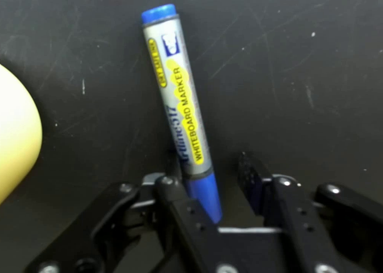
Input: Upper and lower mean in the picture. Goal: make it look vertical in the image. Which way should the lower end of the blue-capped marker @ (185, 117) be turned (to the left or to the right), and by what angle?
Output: turn it left by 14 degrees
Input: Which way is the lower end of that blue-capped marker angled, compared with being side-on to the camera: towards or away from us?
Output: away
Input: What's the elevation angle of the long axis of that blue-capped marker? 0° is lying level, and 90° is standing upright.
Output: 1 degree
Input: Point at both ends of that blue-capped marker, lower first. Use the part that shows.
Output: (212, 224) and (156, 7)
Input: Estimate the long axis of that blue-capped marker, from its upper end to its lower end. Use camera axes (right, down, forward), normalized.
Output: [0.23, 0.90, 0.38]
